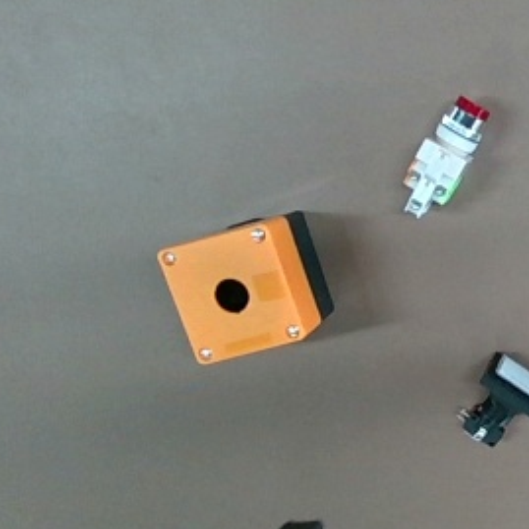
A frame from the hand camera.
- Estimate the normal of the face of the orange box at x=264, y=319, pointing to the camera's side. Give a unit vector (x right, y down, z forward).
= (-0.35, 0.20, -0.91)
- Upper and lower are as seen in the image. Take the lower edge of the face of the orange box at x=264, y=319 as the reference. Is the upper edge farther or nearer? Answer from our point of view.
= Nearer.
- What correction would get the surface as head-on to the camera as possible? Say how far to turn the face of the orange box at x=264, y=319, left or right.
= Turn it 21° right.
